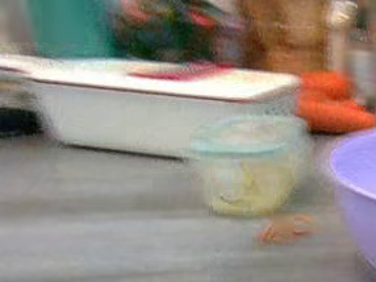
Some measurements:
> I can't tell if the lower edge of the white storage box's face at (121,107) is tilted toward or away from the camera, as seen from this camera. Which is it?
away
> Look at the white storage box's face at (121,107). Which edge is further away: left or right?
left
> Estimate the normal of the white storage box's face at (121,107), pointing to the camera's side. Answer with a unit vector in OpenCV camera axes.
x=-0.58, y=0.32, z=-0.75
